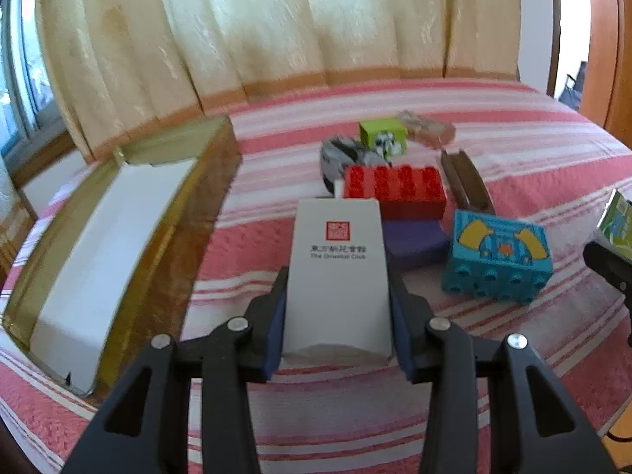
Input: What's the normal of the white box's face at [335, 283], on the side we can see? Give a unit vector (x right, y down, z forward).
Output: [-0.04, -0.54, -0.84]
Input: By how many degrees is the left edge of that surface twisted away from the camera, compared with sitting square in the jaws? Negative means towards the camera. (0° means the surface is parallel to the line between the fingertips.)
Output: -1
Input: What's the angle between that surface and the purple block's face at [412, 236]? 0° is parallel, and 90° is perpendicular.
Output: 10 deg
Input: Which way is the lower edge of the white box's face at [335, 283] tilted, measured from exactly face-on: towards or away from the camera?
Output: Towards
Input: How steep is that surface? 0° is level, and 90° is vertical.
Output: 12 deg
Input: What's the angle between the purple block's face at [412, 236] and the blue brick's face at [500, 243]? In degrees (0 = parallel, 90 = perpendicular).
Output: 4 deg
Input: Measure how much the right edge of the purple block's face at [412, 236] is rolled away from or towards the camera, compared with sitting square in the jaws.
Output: 7 deg towards
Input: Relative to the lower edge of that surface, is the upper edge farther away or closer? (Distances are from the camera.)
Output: Farther away
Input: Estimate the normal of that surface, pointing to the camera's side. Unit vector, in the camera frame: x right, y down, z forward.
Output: [-0.17, -0.61, -0.77]
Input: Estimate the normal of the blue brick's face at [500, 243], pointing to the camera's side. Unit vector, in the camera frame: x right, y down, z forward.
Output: [-0.15, -0.67, -0.73]
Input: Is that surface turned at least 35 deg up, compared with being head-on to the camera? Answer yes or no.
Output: Yes
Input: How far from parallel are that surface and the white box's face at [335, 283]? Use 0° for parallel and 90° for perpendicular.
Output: 12 deg
